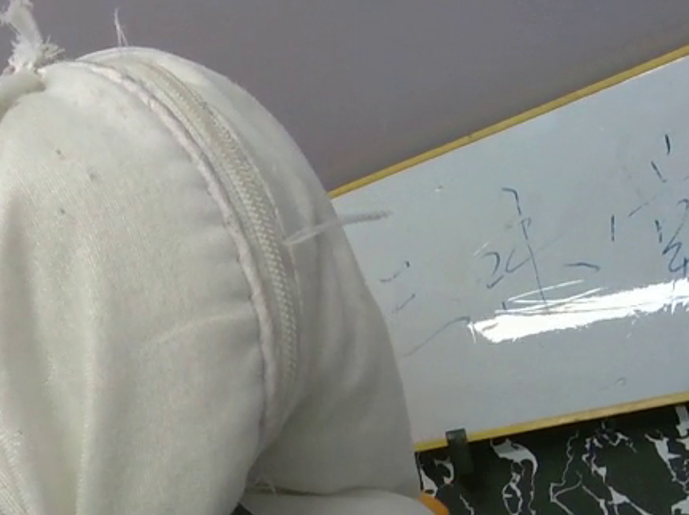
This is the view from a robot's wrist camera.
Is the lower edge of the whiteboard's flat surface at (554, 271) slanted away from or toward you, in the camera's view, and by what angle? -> 10° toward me
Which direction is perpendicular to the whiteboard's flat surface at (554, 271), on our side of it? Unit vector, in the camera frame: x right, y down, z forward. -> x=-0.29, y=-0.19, z=-0.94
